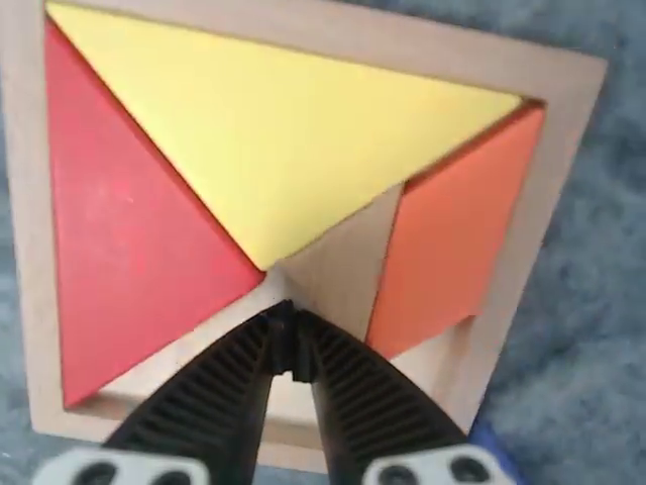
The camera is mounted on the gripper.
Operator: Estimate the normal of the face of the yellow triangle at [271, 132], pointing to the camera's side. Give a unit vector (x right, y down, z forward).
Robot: x=0.00, y=0.39, z=-0.92
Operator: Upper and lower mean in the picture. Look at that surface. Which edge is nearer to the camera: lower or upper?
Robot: the upper edge
